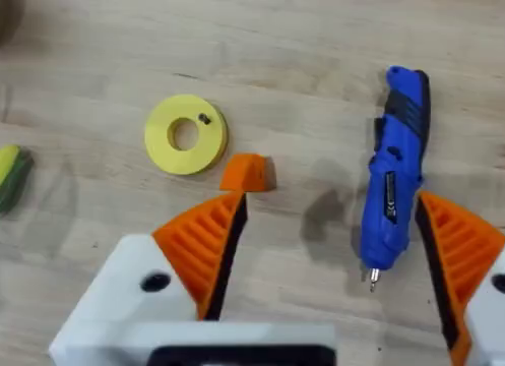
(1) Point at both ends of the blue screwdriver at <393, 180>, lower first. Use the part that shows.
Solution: <374, 291> and <413, 67>
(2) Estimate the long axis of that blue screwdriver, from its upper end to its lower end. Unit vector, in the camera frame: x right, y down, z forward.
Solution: x=-0.20, y=0.98, z=-0.05
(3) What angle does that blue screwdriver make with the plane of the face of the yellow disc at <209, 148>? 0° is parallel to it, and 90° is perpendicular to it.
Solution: 3 degrees
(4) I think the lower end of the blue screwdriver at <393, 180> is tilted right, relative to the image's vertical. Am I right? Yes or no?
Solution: no
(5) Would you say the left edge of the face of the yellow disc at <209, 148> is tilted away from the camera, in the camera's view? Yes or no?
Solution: yes
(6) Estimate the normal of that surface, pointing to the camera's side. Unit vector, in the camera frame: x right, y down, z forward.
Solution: x=-0.28, y=-0.05, z=-0.96
